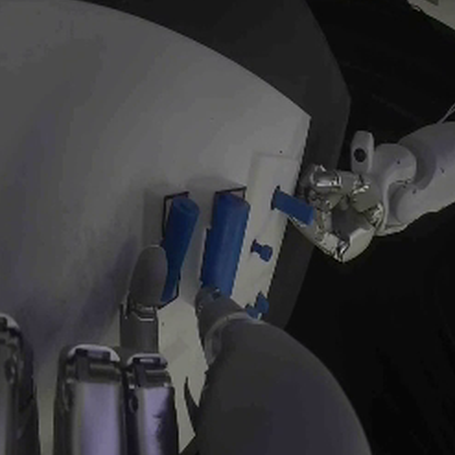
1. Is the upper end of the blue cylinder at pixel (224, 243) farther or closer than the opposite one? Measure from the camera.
closer
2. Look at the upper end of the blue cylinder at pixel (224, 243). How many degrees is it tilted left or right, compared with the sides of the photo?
right by 13°
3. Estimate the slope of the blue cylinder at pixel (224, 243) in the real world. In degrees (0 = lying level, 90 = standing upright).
4°
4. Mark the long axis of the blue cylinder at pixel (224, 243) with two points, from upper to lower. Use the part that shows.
(235, 195) and (213, 291)
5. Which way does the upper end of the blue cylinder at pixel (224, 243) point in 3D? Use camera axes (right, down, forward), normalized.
[0.26, -0.91, -0.31]
